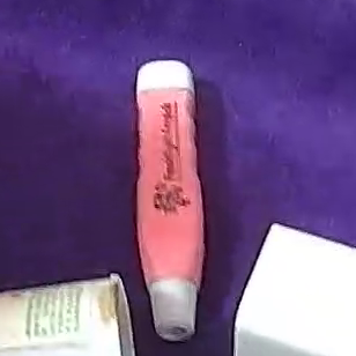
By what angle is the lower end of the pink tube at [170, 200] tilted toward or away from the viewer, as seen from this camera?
39 deg toward
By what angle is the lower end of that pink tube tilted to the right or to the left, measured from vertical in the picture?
2 deg right
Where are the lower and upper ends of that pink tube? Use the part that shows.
[176, 341] and [164, 60]
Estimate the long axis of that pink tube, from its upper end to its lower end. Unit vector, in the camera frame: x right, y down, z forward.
[0.04, 0.77, -0.63]
